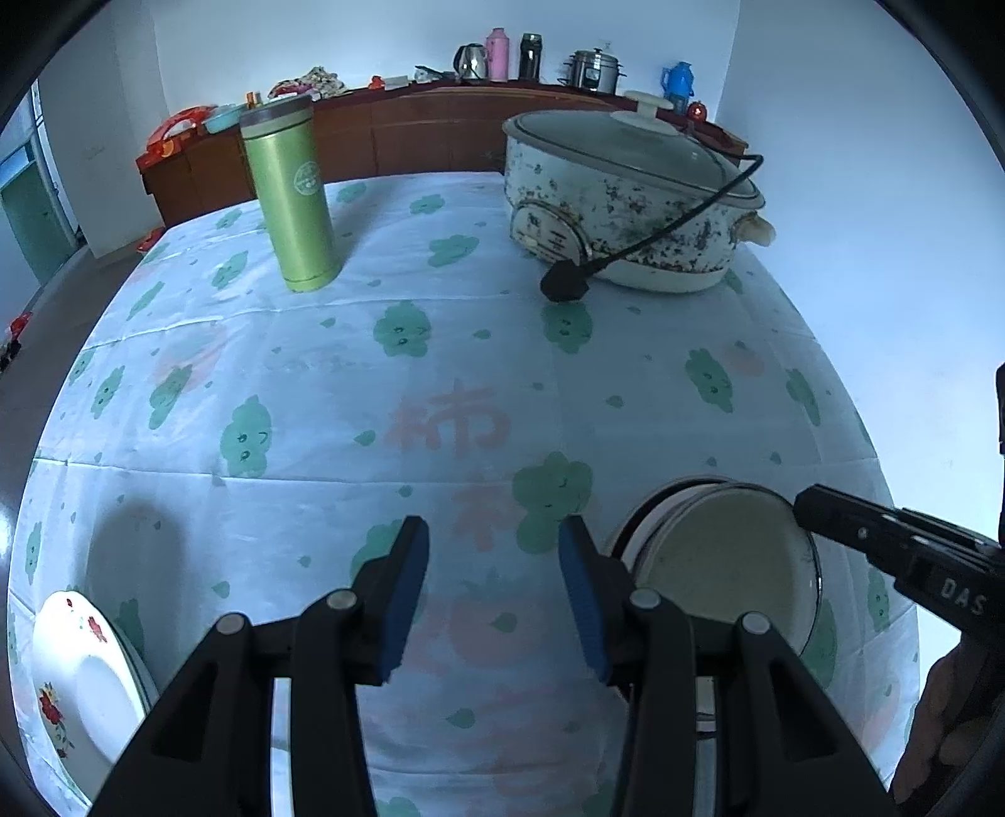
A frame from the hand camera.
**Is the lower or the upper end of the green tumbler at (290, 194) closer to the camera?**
Upper

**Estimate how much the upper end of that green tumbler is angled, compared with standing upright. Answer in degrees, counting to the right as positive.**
-1

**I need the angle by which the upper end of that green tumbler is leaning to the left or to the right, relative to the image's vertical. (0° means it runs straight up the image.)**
Left by 15 degrees

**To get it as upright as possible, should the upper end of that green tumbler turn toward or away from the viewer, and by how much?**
0 degrees

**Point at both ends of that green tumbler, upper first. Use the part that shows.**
(269, 102) and (318, 288)

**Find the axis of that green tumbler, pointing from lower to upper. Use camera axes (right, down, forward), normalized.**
[0.06, -0.57, -0.82]

